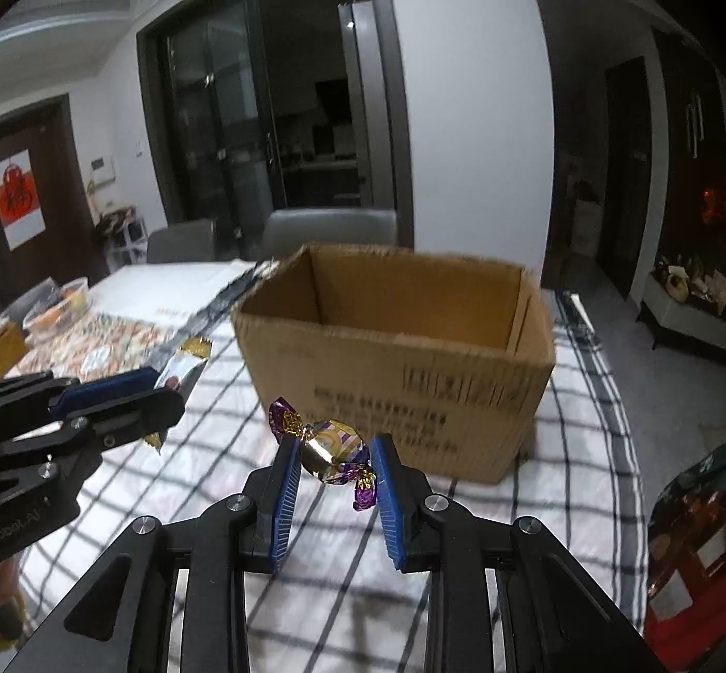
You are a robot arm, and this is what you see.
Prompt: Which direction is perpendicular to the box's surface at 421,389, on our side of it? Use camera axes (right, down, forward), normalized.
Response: [-0.32, 0.58, -0.75]

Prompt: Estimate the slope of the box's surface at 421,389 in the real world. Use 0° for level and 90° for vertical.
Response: 89°

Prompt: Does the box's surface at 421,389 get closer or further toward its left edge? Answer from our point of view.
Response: further

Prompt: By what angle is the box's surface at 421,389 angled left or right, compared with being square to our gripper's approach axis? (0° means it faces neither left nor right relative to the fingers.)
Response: 25° left

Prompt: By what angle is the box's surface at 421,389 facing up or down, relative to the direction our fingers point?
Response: 28° down

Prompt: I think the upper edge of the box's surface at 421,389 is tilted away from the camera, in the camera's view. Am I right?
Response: no

